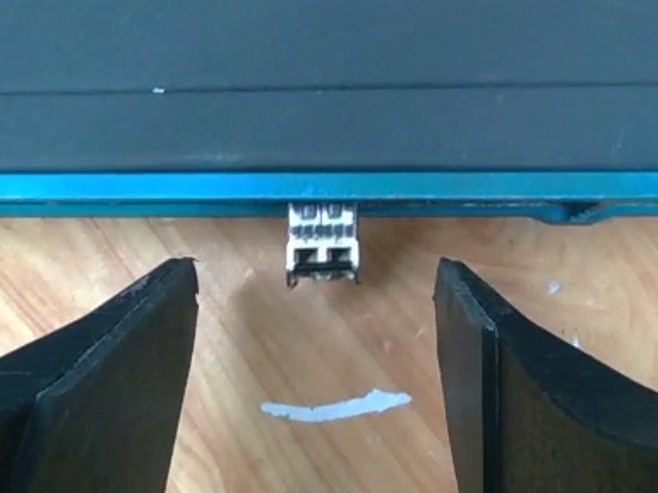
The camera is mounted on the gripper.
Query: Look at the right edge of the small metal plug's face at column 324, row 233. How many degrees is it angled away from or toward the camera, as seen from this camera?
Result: toward the camera by 3°
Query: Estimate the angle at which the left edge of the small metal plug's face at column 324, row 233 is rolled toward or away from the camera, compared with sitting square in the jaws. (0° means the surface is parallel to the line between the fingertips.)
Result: away from the camera by 1°
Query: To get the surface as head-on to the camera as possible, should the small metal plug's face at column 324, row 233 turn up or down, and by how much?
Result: turn it up by 1°
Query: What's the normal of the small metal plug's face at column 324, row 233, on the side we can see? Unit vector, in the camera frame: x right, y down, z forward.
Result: [-0.04, 0.04, -1.00]
